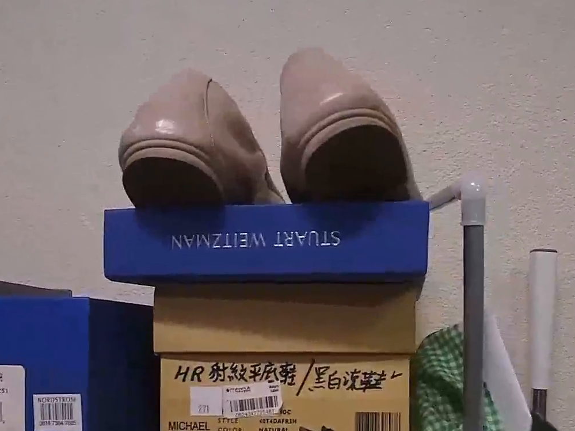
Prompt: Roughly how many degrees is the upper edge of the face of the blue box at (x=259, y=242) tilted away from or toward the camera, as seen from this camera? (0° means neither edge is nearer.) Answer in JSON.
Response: {"direction": "away", "degrees": 1}

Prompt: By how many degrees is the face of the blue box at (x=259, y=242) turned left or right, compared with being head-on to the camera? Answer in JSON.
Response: {"direction": "left", "degrees": 15}

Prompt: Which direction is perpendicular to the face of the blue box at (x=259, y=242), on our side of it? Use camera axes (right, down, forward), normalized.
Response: [-0.21, -0.07, -0.98]

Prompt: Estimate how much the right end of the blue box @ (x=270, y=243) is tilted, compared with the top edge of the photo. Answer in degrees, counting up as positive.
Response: 0

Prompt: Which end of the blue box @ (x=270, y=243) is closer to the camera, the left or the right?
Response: Right

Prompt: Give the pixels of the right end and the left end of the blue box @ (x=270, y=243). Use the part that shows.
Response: (x=428, y=243) and (x=103, y=245)

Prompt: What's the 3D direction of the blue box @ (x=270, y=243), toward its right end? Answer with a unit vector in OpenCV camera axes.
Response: [0.98, -0.02, -0.21]

